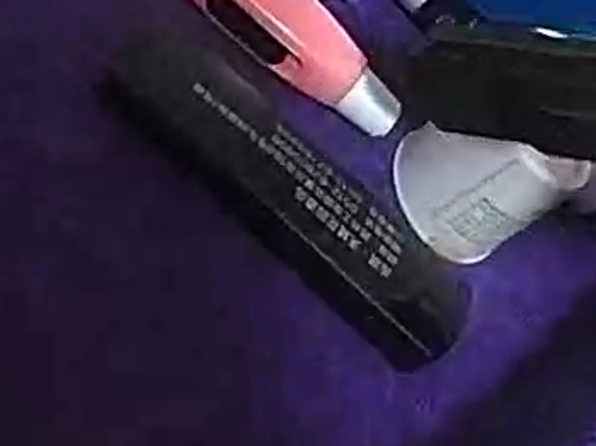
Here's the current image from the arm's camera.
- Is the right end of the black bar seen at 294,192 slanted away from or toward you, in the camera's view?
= Away from me.
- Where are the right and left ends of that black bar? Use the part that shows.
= 450,347 and 131,42
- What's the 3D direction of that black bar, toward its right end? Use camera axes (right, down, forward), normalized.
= x=0.72, y=0.66, z=0.23
